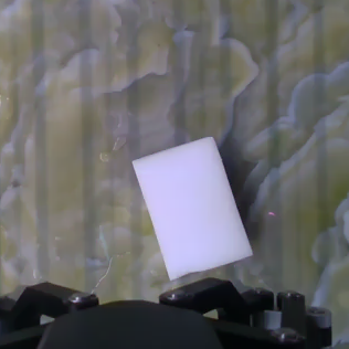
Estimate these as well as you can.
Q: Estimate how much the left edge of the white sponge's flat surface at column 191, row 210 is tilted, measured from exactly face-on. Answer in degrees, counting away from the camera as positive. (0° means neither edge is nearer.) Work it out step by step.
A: Normal (right, down, forward): x=-0.04, y=0.03, z=-1.00
Result: 0
